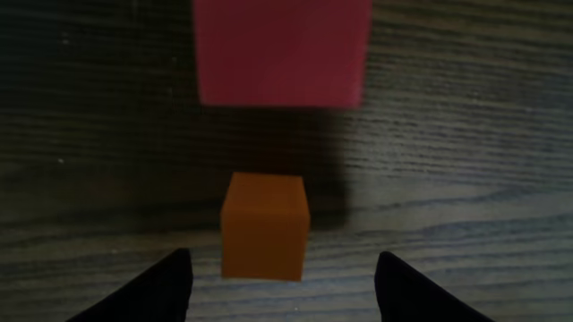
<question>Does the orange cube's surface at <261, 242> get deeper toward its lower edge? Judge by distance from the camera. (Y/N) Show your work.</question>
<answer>Normal (right, down, forward): (0.02, 0.34, -0.94)
Result: Y</answer>
